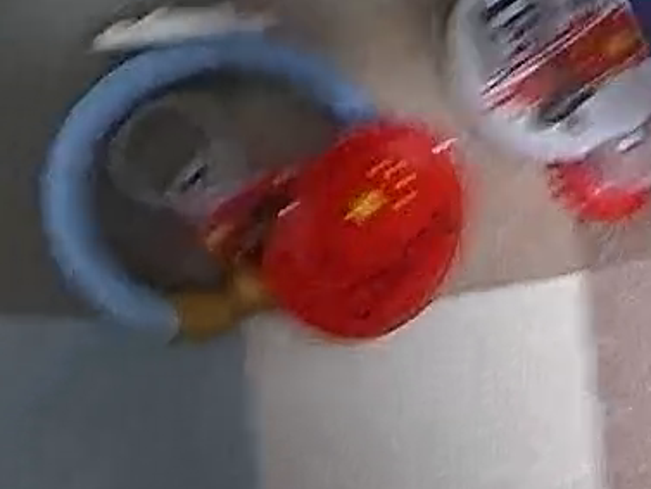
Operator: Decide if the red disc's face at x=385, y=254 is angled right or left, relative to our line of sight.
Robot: right
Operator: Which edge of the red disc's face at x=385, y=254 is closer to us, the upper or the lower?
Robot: the upper edge
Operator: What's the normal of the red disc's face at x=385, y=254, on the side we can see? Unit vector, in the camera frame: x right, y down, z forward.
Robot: (0.58, 0.30, -0.76)
